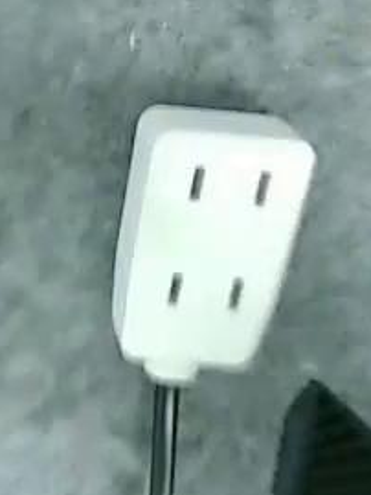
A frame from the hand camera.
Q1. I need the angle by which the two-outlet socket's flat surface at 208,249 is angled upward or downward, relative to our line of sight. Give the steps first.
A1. Normal (right, down, forward): (0.15, 0.41, -0.90)
Result: Down by 24 deg

